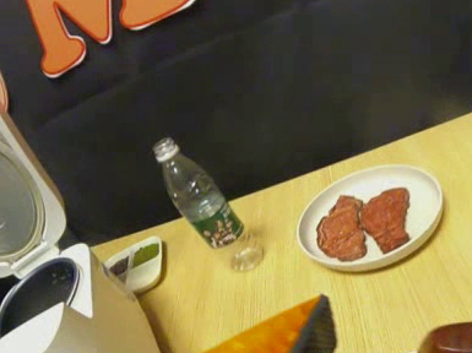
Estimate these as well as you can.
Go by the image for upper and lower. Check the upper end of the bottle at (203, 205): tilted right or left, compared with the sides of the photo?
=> left
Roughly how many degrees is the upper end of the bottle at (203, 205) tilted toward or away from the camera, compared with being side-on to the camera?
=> toward by 18°
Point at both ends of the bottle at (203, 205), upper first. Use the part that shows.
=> (156, 142) and (256, 264)
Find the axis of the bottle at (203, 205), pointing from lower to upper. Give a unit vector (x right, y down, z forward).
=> [-0.54, -0.80, -0.28]
